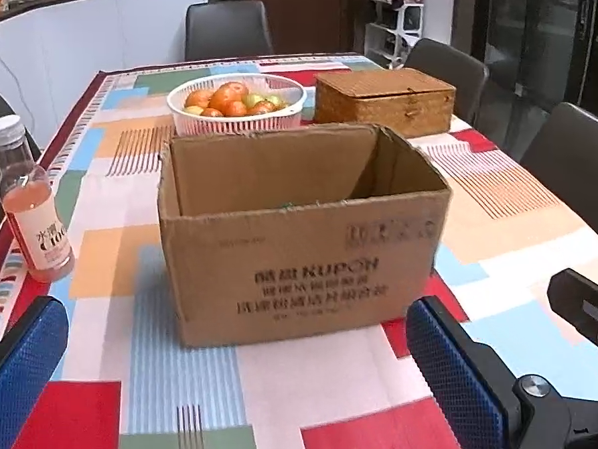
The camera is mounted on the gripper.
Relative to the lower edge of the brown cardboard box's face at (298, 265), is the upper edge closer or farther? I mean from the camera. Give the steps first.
Normal (right, down, forward): x=0.21, y=0.59, z=-0.78
Result: closer
